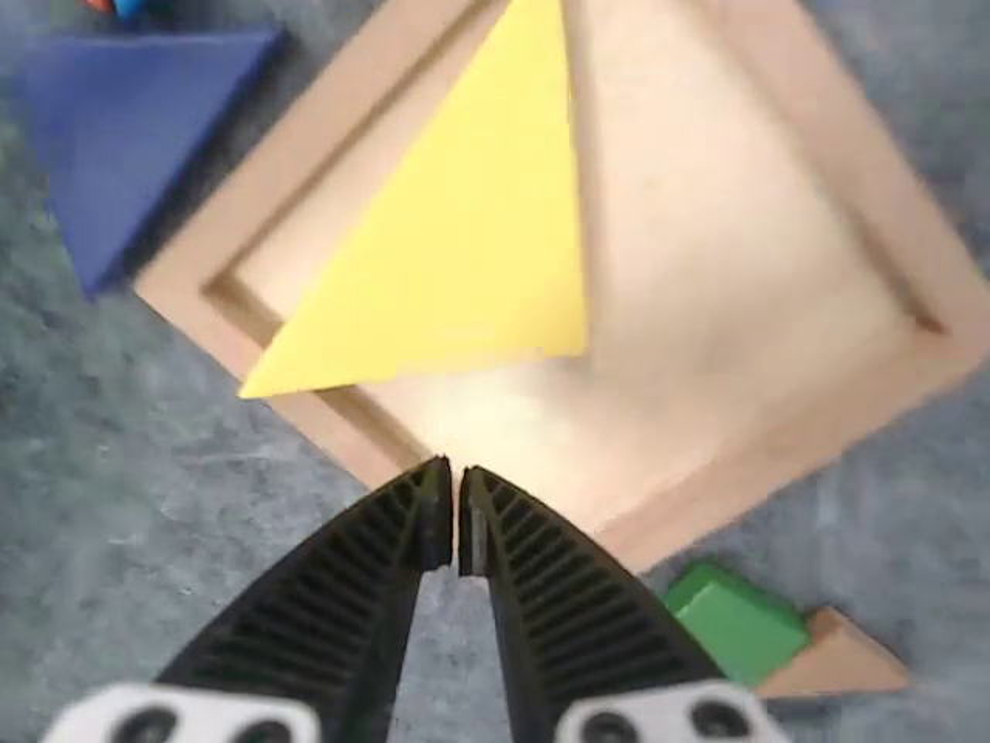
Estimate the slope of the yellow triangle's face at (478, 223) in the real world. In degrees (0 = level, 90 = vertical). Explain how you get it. Normal (right, down, forward): [0.11, 0.39, -0.92]
Up: [-0.05, 0.46, -0.88]
Result: 10 degrees
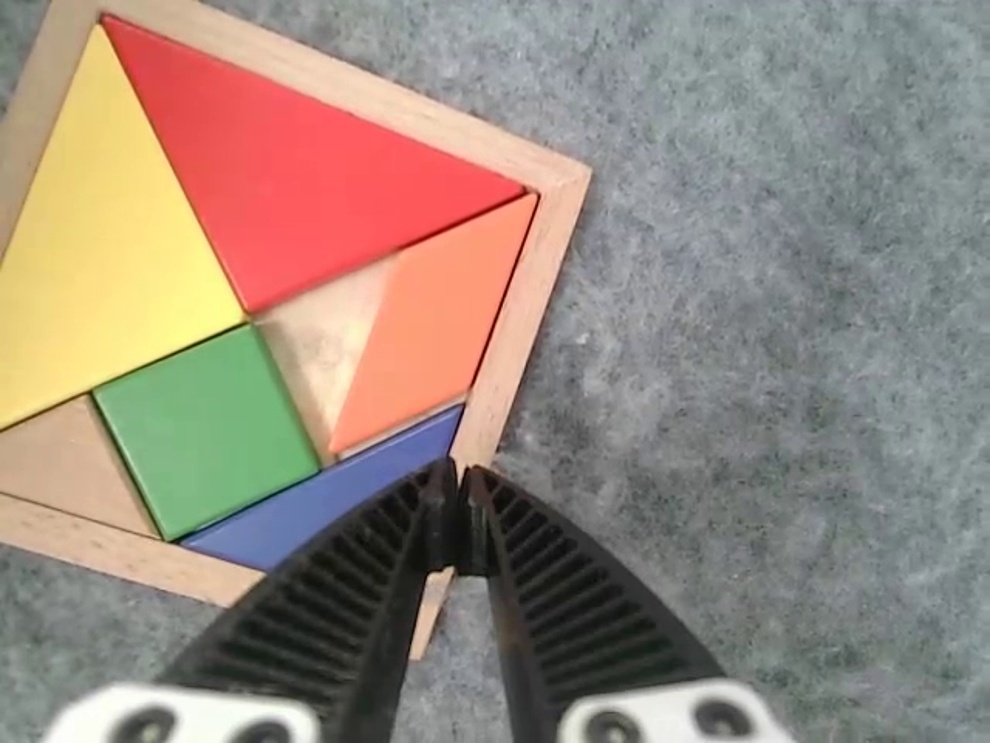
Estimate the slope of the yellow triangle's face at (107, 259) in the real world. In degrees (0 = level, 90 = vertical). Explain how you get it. Normal (right, down, forward): [0.13, -0.01, -0.99]
Up: [0.19, -0.01, -0.98]
Result: 3 degrees
